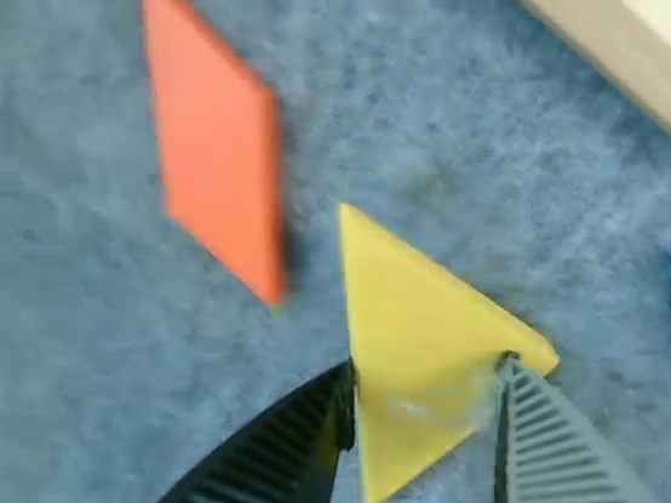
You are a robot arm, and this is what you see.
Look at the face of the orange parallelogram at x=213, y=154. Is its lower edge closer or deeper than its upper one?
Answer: Deeper.
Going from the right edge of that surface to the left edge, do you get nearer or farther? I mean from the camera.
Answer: Farther.
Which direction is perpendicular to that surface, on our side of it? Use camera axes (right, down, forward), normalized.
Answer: (-0.26, 0.31, -0.91)
